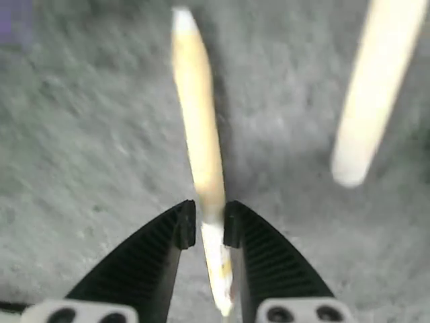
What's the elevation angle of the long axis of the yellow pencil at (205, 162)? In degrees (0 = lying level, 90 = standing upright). 3°
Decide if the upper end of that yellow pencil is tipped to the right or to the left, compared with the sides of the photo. Left
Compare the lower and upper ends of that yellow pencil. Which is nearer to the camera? Upper
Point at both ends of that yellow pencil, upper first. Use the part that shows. (182, 6) and (227, 317)
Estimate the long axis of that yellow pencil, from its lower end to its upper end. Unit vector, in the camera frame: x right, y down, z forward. (-0.11, -0.87, -0.49)
